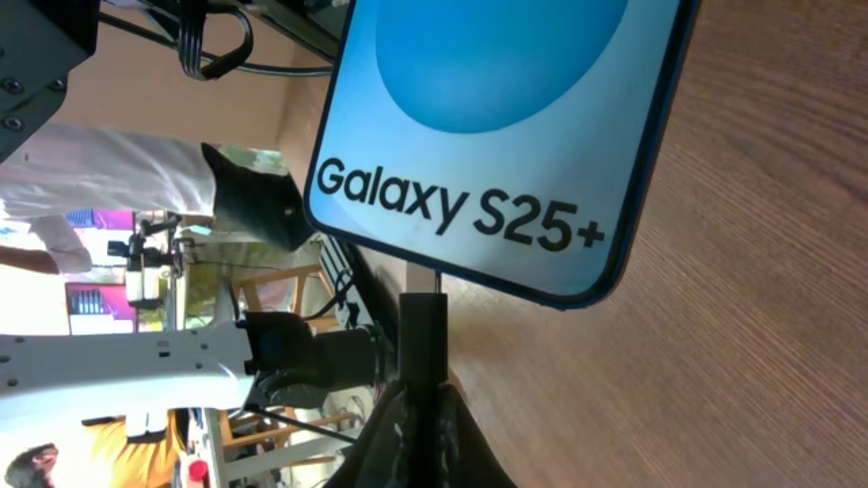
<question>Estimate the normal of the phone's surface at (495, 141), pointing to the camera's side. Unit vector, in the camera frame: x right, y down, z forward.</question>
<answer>x=-0.47, y=-0.08, z=-0.88</answer>
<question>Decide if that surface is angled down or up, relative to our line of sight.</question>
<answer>up</answer>
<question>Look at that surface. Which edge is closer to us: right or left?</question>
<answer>right</answer>
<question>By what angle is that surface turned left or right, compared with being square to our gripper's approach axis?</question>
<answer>left by 32°</answer>
